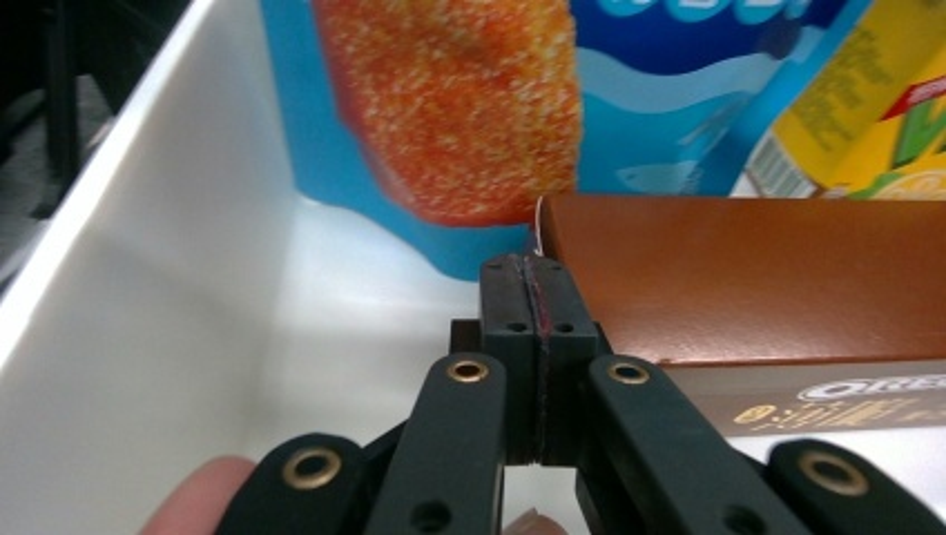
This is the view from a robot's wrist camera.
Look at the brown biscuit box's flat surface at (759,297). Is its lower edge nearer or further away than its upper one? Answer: Nearer.
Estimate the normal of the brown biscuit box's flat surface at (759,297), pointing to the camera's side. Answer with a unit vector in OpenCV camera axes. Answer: x=0.04, y=-0.66, z=-0.75
